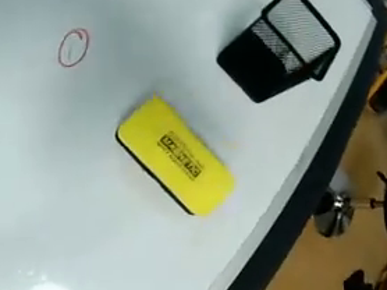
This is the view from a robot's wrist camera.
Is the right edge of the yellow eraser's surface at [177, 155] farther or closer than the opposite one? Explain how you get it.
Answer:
Normal (right, down, forward): (0.36, -0.14, -0.92)
Result: Farther.
